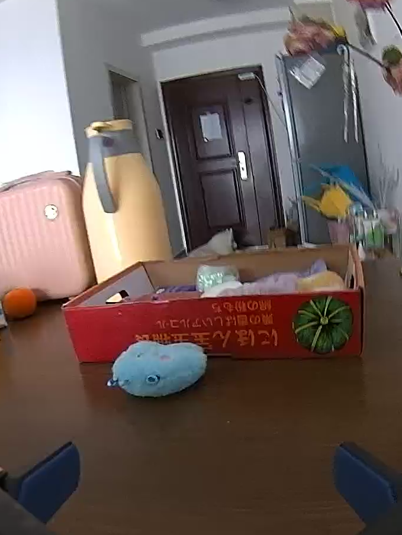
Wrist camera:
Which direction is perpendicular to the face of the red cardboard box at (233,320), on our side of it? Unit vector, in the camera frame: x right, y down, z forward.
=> [-0.27, 0.28, -0.92]
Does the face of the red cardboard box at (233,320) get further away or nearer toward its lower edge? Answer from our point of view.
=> Further away.
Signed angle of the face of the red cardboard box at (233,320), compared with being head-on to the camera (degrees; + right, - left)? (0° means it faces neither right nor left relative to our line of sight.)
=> -13
